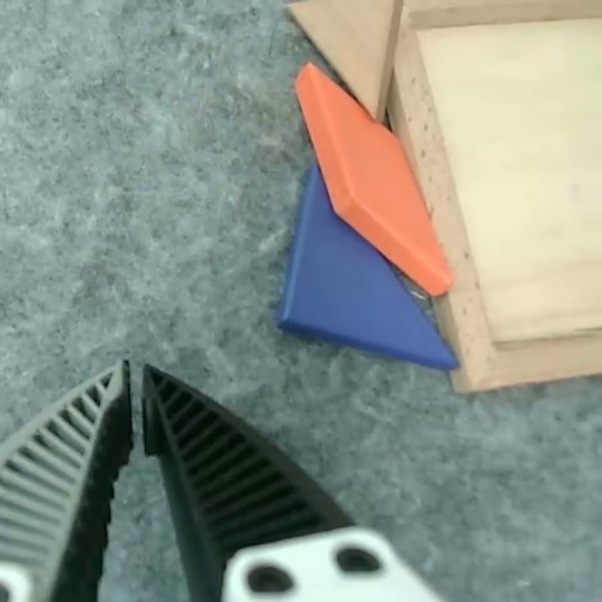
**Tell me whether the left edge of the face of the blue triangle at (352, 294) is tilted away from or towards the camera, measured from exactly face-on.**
Towards.

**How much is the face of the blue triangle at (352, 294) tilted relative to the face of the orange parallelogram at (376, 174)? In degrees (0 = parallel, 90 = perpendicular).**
25°.

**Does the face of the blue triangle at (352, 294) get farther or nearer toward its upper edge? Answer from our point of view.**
Farther.

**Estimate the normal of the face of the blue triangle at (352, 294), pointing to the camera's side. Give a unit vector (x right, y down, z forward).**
[0.33, -0.16, -0.93]

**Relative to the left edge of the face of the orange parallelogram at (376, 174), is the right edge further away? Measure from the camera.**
Yep.

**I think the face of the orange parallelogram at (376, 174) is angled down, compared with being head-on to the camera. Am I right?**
Nope.

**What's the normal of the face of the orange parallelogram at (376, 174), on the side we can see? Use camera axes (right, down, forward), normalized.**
[0.62, -0.38, -0.69]

